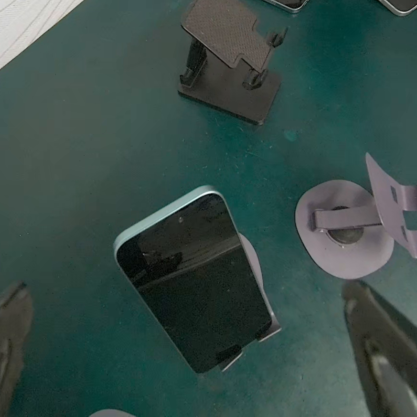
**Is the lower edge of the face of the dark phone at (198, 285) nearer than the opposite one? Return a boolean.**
false

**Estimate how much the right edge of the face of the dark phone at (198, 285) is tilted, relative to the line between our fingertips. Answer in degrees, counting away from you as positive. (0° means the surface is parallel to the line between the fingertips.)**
17

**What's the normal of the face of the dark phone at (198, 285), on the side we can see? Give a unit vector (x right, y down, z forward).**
[0.36, 0.58, -0.73]

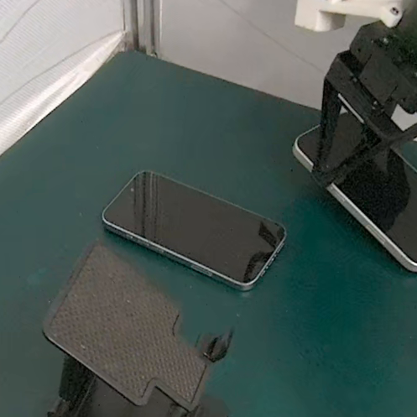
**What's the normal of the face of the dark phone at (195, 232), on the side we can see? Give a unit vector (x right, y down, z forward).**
[0.03, -0.76, -0.65]

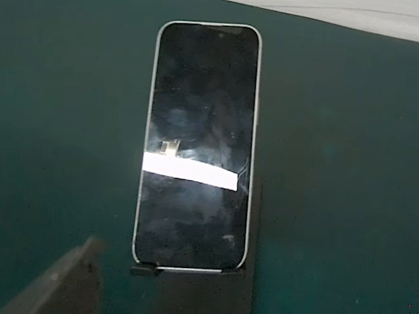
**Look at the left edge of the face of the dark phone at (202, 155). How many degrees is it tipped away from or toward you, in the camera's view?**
13 degrees away

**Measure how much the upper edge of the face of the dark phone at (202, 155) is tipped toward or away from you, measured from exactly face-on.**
3 degrees toward

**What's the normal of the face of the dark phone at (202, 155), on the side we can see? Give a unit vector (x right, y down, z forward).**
[-0.20, 0.05, -0.98]

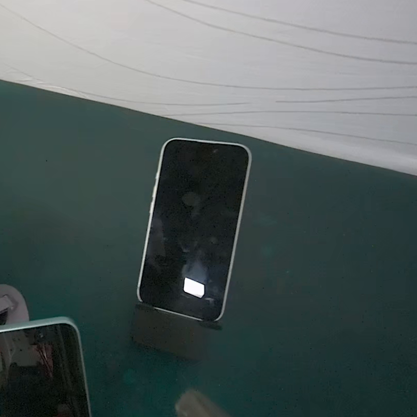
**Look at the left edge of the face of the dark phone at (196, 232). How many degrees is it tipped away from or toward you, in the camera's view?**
5 degrees toward

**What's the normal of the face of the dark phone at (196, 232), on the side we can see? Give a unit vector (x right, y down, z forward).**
[0.12, -0.04, -0.99]

